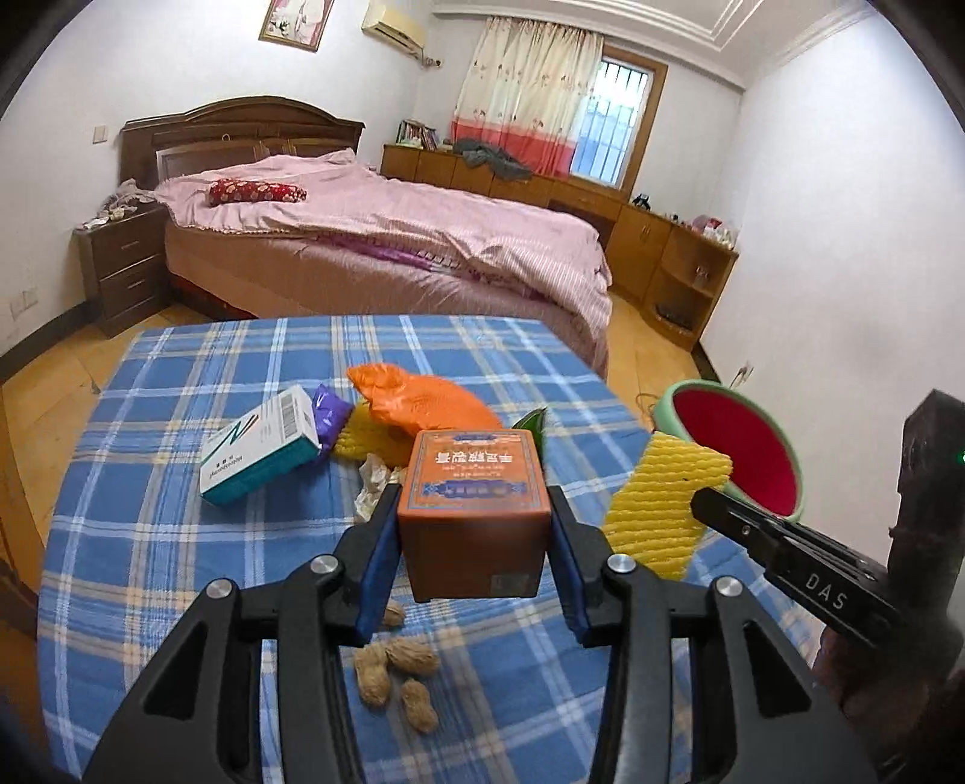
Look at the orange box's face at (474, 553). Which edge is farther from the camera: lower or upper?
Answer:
lower
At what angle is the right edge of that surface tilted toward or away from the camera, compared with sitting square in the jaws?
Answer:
0 degrees
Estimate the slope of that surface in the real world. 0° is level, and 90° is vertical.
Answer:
76 degrees
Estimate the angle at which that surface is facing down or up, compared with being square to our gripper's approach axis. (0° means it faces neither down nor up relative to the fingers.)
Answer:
7 degrees down
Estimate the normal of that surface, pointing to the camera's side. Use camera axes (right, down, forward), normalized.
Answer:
x=0.02, y=0.36, z=-0.93
